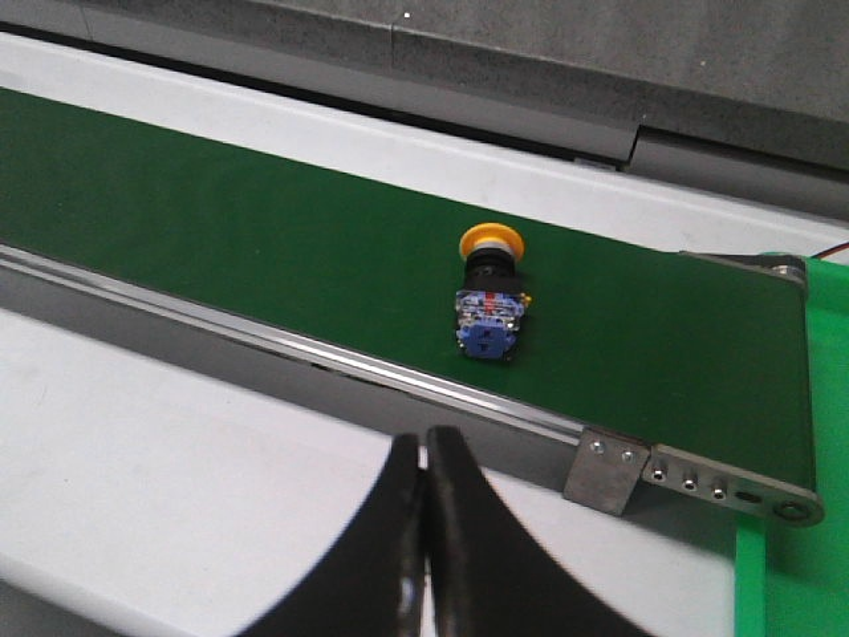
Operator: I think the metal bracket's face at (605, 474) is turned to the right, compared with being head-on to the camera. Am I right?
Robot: no
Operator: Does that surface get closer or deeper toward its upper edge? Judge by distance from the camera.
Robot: closer
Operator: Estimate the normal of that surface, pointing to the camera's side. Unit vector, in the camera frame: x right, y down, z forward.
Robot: (-0.35, 0.67, -0.66)
